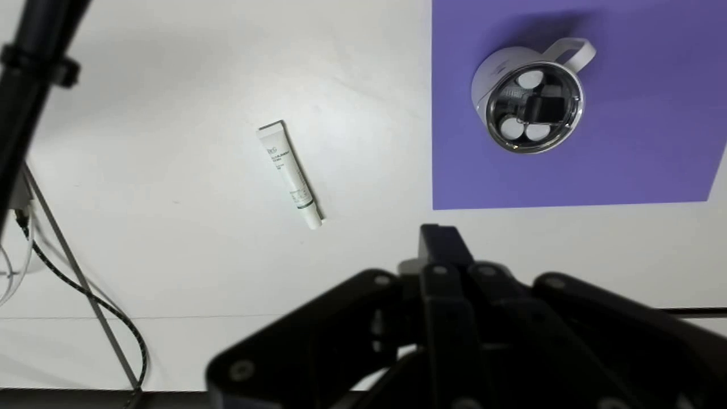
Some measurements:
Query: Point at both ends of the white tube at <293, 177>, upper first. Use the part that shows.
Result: <267, 125> and <317, 227>
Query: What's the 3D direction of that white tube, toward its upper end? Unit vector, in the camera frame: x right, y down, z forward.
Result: [-0.37, -0.86, -0.36]
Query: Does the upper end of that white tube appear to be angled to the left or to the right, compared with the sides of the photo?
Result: Left.
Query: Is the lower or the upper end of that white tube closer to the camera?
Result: Upper.
